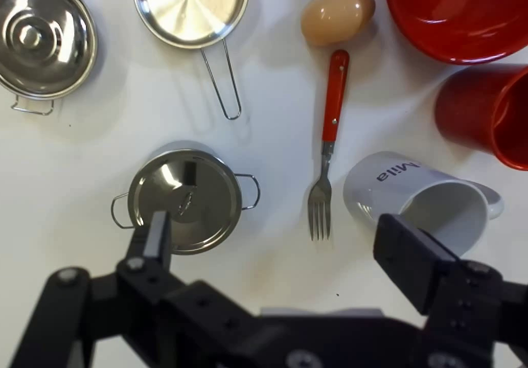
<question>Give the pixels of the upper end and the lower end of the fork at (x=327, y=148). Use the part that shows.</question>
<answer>(x=341, y=49) and (x=314, y=240)</answer>
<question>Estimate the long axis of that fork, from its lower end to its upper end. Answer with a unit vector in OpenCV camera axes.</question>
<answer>x=0.07, y=-0.93, z=-0.36</answer>
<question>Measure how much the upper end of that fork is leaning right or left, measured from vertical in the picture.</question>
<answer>8° right</answer>
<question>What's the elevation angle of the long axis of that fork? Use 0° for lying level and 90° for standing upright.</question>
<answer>4°</answer>
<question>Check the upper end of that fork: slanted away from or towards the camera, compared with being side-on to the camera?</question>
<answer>towards</answer>
